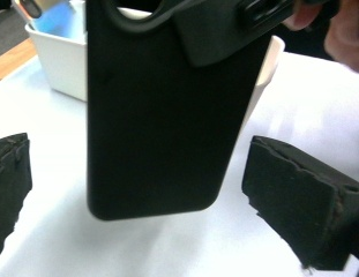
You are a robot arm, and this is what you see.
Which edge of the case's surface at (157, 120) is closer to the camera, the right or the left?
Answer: left
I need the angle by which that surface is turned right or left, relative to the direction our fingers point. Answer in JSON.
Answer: {"direction": "right", "degrees": 8}
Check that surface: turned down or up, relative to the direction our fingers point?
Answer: down
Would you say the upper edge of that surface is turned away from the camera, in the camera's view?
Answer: no
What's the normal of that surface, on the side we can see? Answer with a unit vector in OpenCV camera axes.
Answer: [0.34, 0.53, -0.78]
